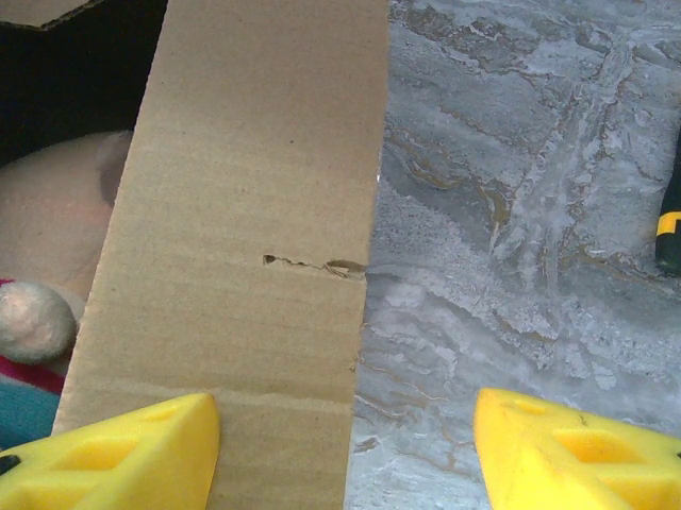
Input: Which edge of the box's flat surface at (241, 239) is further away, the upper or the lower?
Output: Upper.
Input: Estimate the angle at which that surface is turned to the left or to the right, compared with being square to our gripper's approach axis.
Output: 12° right.
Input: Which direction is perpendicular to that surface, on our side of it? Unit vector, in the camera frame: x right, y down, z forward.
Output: x=0.15, y=-0.22, z=-0.96
